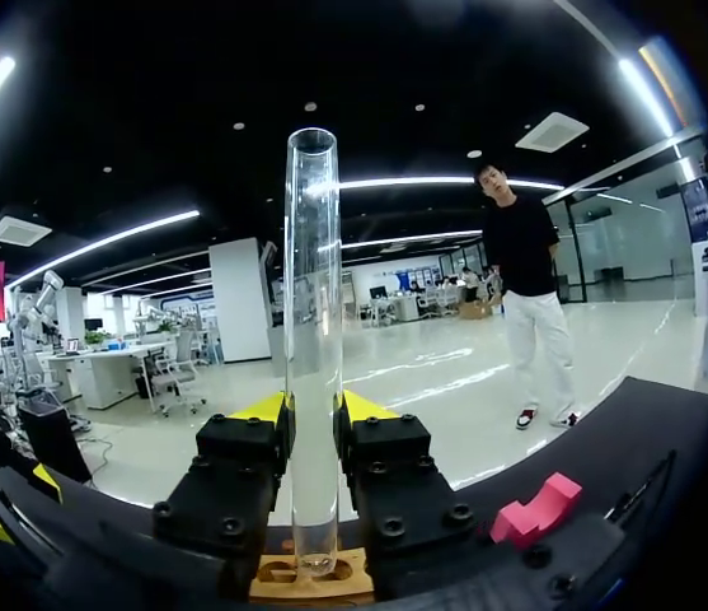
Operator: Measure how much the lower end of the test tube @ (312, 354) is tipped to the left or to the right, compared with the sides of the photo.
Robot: 0 deg
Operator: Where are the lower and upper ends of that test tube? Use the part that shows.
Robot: (314, 576) and (314, 127)
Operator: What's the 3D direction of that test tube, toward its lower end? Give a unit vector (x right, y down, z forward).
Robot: [0.01, 1.00, -0.08]
